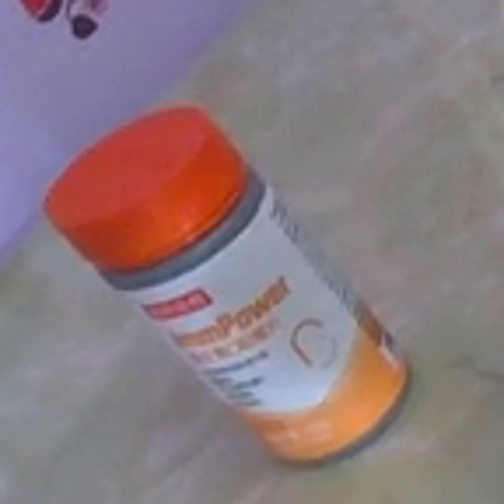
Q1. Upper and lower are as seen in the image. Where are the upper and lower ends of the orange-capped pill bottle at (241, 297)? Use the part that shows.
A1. (106, 137) and (365, 443)

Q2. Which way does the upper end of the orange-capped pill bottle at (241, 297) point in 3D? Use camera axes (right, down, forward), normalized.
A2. [-0.54, -0.74, -0.40]

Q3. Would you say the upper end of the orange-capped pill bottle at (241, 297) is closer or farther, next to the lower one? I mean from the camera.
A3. closer

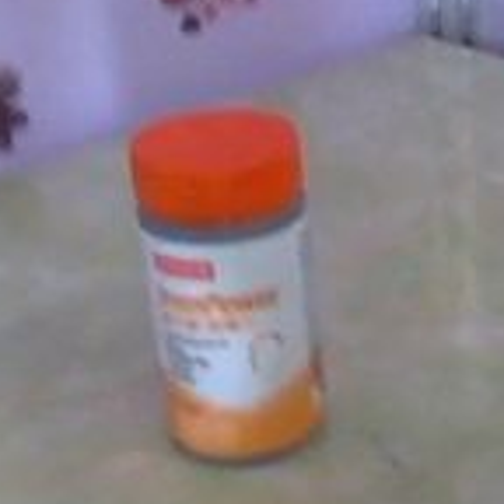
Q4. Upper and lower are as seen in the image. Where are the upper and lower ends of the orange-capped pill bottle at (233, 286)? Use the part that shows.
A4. (212, 112) and (254, 459)

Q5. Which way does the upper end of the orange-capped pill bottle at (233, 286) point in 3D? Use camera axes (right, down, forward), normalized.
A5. [-0.09, -0.91, -0.41]

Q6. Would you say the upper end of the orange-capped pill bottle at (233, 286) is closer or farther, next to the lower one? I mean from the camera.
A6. closer

